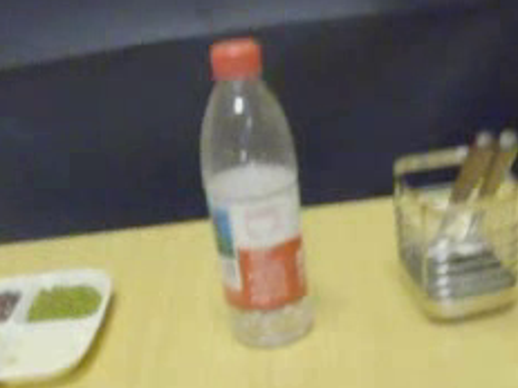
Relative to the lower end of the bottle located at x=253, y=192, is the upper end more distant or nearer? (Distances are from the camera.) nearer
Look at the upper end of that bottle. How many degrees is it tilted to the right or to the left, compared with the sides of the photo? left by 7 deg
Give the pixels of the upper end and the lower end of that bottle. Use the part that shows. x=236, y=38 and x=275, y=346
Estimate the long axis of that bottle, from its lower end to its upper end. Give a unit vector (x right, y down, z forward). (-0.11, -0.96, -0.26)
